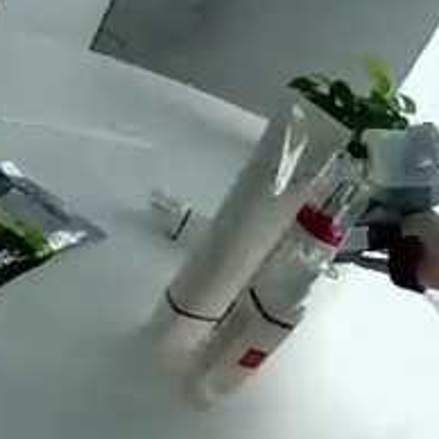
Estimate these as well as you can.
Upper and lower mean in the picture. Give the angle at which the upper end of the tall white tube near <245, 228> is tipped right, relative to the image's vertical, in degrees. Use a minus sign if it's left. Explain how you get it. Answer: Ends: upper <320, 108>; lower <165, 346>
Result: 33
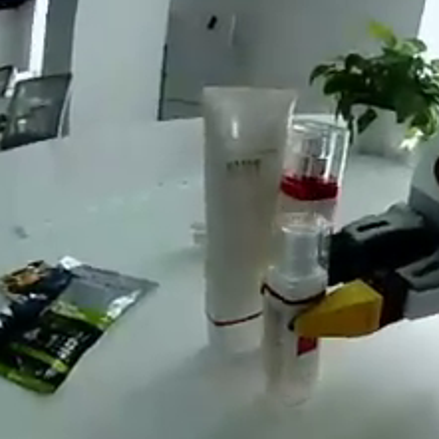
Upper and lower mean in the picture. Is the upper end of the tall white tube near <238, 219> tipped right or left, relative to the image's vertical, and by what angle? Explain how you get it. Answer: Ends: upper <249, 87>; lower <233, 352>
Result: 4° right
